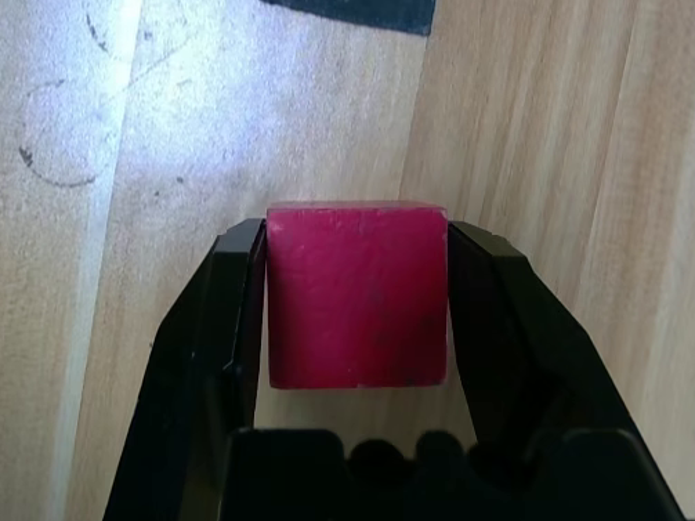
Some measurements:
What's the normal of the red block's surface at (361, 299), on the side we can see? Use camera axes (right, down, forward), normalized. (0.09, 0.18, -0.98)
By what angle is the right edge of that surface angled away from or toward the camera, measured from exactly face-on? 7° away.
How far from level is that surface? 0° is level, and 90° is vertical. 6°.
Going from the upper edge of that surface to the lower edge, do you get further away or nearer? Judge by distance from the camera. Further away.
